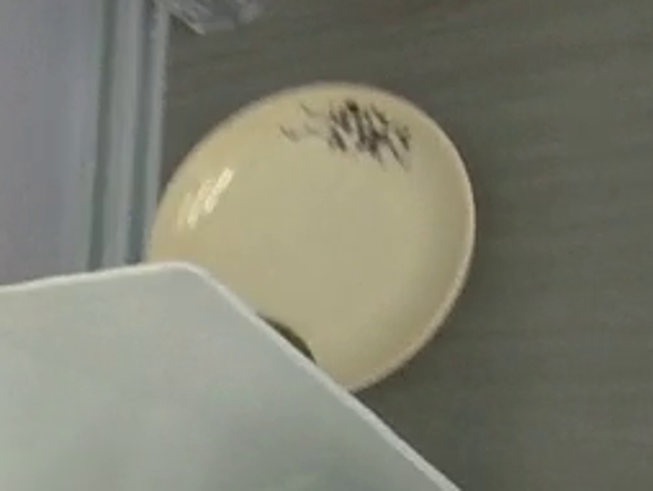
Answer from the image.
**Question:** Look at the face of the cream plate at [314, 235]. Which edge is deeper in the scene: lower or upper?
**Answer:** upper

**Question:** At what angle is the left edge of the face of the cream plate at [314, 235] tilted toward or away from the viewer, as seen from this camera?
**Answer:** away by 17 degrees

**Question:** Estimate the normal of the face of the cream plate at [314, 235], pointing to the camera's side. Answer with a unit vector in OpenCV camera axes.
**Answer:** (-0.27, -0.24, -0.93)

